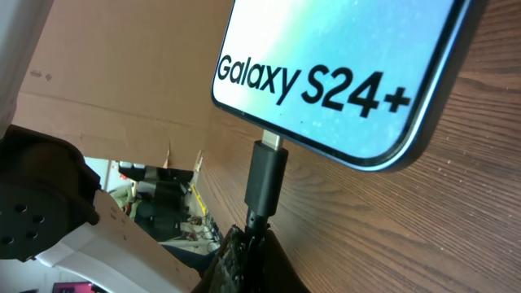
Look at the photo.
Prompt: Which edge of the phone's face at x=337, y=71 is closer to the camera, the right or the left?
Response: right

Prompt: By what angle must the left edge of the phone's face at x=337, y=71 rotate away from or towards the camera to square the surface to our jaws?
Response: turn it 46° towards the camera

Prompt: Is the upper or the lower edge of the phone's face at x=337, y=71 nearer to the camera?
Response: lower

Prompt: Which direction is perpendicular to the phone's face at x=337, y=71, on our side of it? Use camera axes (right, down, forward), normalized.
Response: [-0.72, -0.11, -0.69]

